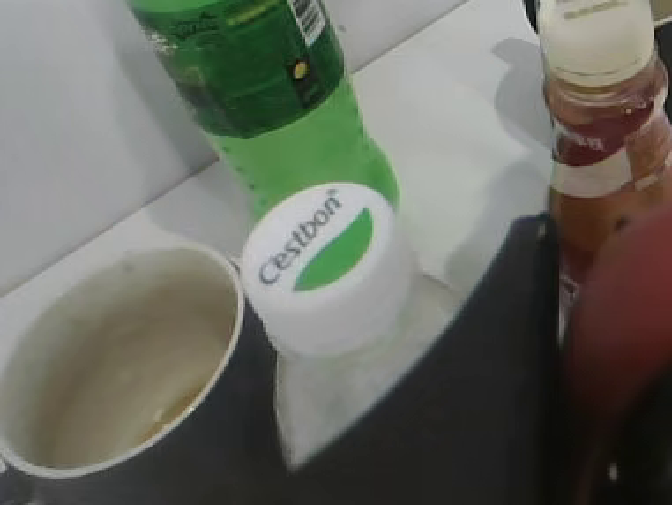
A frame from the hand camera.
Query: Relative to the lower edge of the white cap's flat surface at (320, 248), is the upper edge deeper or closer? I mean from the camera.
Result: Deeper
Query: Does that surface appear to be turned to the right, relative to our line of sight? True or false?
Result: False
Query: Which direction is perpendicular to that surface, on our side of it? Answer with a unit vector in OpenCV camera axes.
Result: x=-0.31, y=-0.56, z=-0.77
